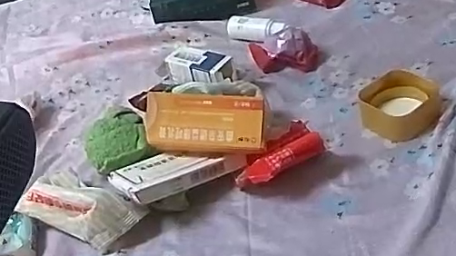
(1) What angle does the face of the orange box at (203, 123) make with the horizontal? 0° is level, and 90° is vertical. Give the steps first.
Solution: Normal (right, down, forward): (-0.18, -0.19, -0.97)
Up: (-0.23, -0.77, -0.59)
Result: 41°
